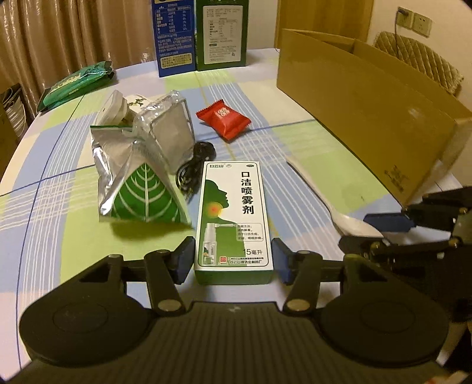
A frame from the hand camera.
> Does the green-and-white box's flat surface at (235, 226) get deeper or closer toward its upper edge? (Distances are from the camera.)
deeper
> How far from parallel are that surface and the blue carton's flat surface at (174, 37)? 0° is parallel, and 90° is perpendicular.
90 degrees
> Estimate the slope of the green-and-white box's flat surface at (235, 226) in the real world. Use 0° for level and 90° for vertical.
2 degrees
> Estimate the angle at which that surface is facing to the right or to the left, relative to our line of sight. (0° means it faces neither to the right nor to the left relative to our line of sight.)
0 degrees
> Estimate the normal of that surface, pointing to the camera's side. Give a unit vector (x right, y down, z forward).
x=0.00, y=-0.63, z=-0.77
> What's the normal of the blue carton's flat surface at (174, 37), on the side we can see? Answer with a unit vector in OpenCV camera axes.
x=0.38, y=0.71, z=-0.59
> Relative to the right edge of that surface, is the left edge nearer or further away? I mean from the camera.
nearer
